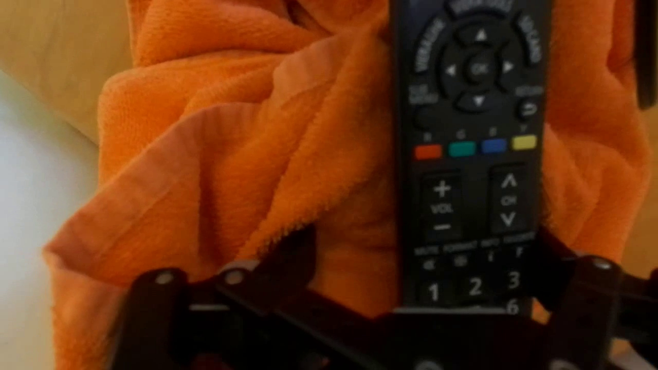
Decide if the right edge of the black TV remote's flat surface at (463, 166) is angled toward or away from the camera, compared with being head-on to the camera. away
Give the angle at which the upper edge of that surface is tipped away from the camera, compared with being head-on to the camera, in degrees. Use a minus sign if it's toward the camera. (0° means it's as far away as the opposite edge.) -10
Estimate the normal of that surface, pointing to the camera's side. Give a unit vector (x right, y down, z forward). x=0.10, y=0.21, z=-0.97
